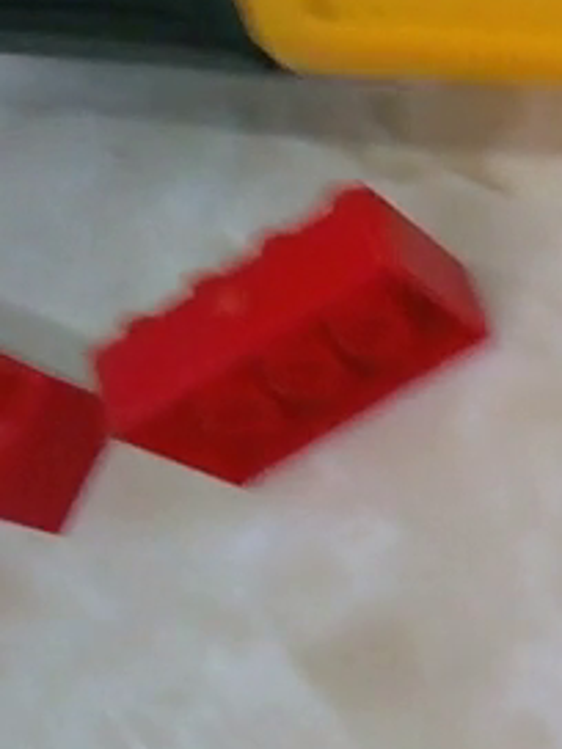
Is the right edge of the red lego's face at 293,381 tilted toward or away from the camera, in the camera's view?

Away.

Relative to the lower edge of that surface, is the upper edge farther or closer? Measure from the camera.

Closer.

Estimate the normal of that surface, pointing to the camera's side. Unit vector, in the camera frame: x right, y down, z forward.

x=0.19, y=0.78, z=-0.59

